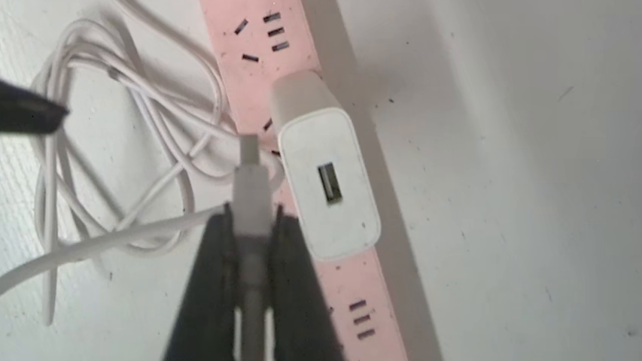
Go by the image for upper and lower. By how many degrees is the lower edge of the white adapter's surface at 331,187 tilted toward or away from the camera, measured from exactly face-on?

Away from the camera by 23°.

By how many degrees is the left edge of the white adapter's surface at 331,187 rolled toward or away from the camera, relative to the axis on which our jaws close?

Toward the camera by 2°.

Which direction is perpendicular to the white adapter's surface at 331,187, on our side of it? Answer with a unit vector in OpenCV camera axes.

x=0.16, y=0.38, z=-0.91

